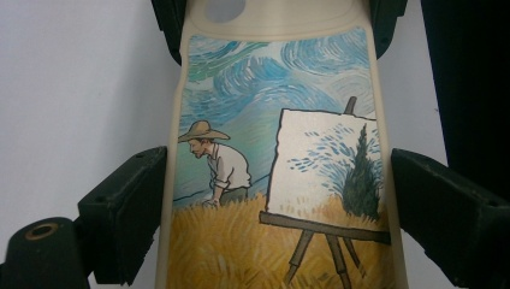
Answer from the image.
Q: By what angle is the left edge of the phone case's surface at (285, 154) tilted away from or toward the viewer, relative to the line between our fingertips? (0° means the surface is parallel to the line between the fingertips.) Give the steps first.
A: Normal (right, down, forward): (-0.01, -0.28, -0.96)
Line between the fingertips: (1.00, 0.00, 0.00)
Result: 1° away
